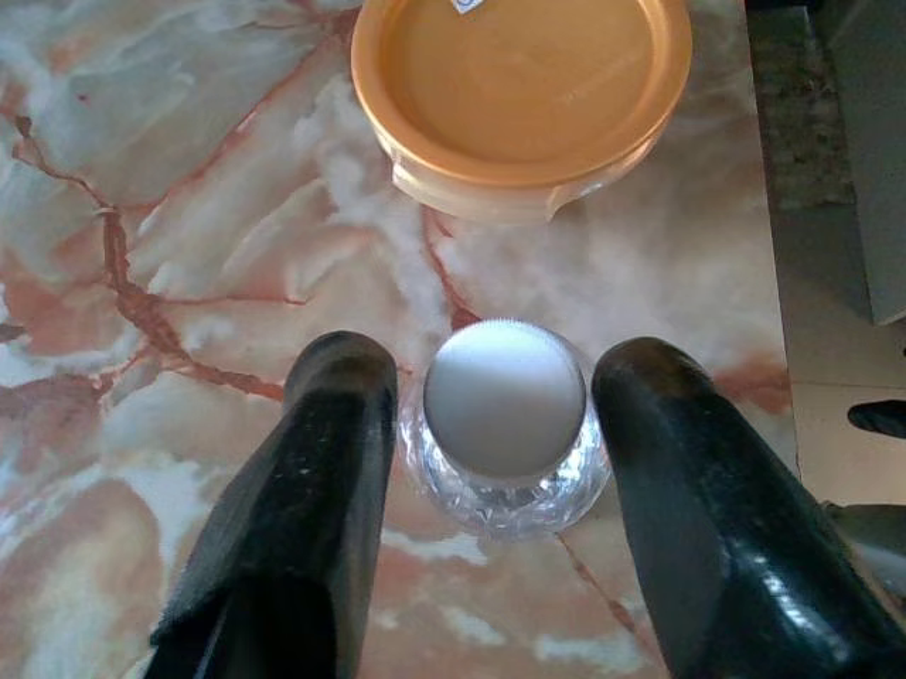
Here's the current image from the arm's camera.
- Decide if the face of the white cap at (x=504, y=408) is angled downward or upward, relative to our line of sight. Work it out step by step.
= Normal (right, down, forward): x=-0.12, y=-0.29, z=-0.95
Result: up
